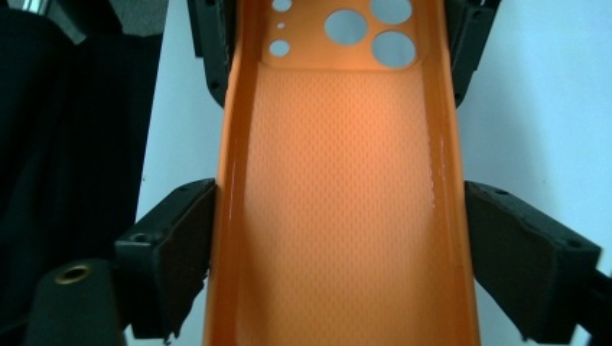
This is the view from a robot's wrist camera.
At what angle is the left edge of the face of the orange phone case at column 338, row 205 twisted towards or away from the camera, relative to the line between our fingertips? 1 degree away from the camera
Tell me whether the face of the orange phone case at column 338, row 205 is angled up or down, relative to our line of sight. up
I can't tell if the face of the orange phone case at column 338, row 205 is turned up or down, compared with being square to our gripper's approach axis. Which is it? up
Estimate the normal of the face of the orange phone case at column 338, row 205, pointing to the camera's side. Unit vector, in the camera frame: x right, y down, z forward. (-0.02, -0.24, -0.97)
